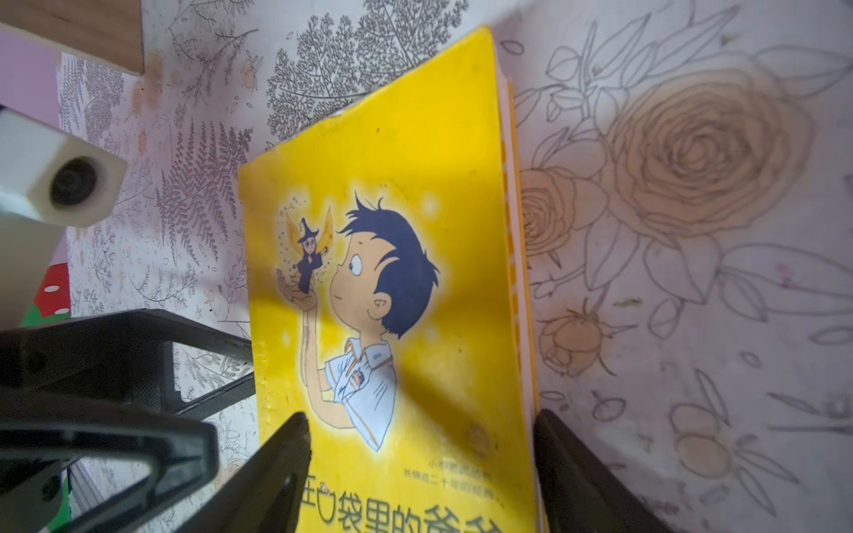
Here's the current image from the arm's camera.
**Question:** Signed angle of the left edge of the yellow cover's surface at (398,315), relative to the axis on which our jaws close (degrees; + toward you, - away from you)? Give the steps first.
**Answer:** Normal (right, down, forward): [-0.50, 0.04, -0.87]
Line between the fingertips: [1.00, 0.01, 0.01]
Result: -30

